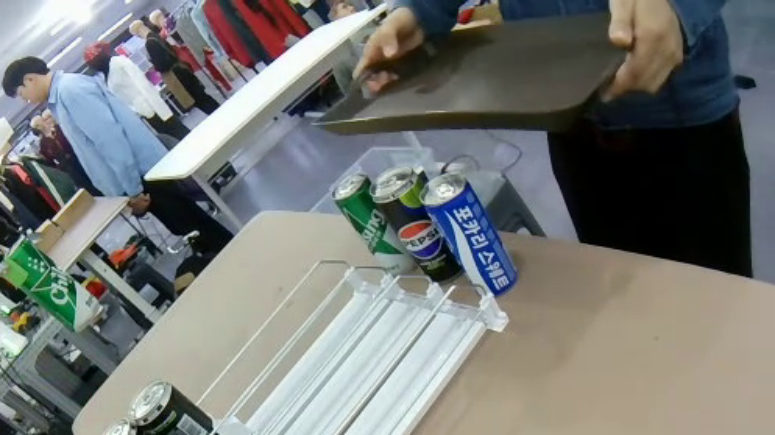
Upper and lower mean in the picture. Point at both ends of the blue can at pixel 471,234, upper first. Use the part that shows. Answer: 438,176 and 503,293
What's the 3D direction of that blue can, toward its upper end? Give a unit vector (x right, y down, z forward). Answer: [-0.51, -0.78, -0.37]
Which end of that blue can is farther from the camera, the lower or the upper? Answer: lower
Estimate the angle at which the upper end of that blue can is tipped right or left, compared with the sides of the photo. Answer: left by 29°
